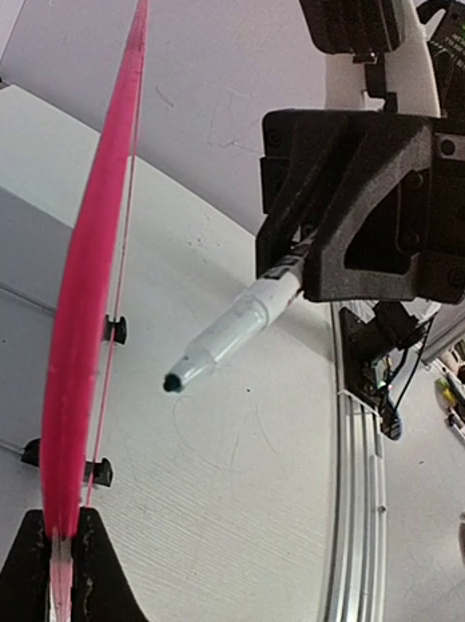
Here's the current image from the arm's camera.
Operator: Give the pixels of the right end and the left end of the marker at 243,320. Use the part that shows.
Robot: 317,246 and 165,390
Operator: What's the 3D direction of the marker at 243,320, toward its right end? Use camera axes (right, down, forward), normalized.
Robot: x=0.56, y=-0.49, z=0.67
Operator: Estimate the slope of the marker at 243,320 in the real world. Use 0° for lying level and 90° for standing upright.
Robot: 16°
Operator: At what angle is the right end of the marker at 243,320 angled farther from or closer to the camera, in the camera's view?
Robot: Farther by 45°
